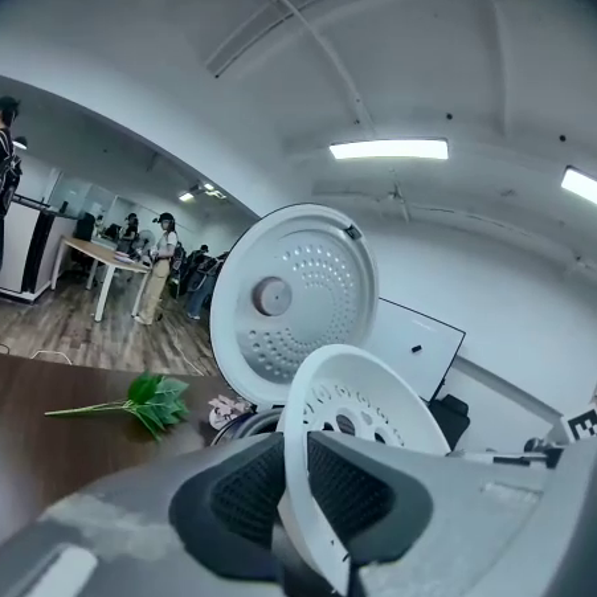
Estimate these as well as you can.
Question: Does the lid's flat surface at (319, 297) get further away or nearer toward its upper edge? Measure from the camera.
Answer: Nearer

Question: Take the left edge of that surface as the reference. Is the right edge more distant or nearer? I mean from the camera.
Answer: More distant

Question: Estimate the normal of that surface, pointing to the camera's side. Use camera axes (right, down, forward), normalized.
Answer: (0.61, 0.18, -0.77)

